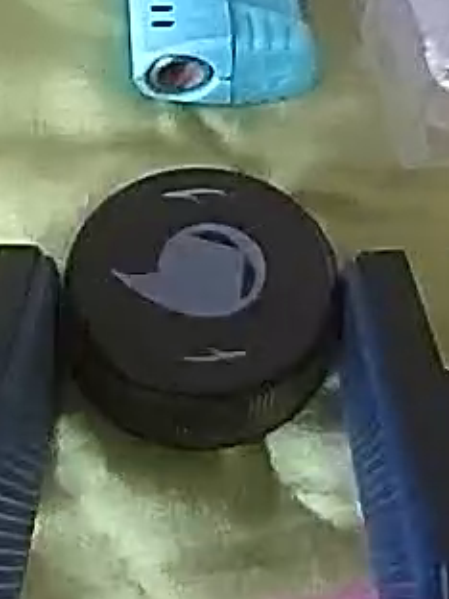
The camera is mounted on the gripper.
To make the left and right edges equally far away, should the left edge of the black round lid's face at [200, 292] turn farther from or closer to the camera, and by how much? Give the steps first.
Normal (right, down, forward): (0.05, -0.48, -0.88)
Result: turn it farther from the camera by 2°

